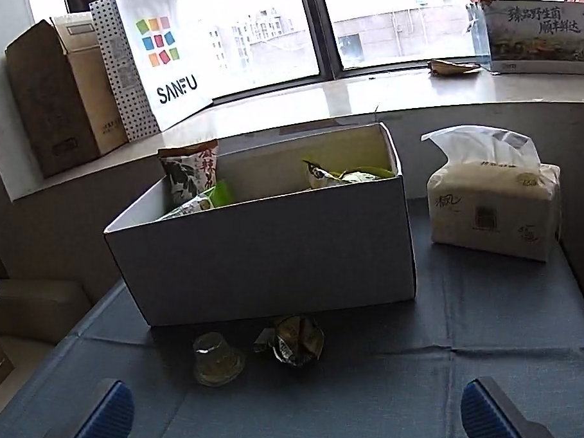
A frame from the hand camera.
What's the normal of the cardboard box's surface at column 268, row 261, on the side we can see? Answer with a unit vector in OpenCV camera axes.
x=-0.14, y=0.43, z=-0.89
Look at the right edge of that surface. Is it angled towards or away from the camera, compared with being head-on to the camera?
towards the camera
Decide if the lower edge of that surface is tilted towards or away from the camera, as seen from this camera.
away from the camera
